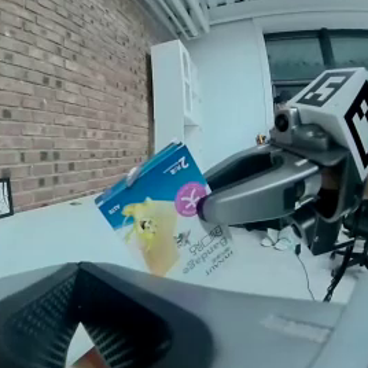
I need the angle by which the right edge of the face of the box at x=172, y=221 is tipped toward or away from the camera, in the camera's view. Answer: Away from the camera by 28°
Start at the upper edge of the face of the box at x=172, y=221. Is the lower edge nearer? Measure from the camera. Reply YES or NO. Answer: NO
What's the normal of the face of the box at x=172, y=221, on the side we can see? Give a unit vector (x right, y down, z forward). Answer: [0.49, 0.15, -0.86]
